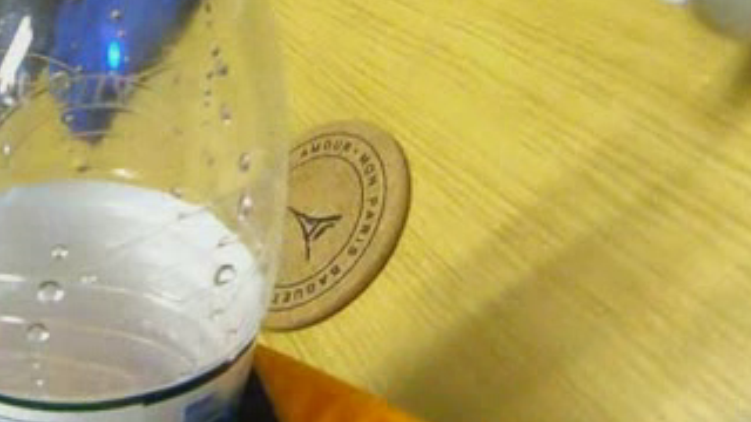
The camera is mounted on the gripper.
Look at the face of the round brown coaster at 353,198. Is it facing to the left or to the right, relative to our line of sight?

To the left.

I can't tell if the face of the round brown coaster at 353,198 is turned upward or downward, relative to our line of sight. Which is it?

Upward.

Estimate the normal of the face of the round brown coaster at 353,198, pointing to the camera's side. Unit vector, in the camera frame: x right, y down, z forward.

[-0.58, -0.41, -0.70]

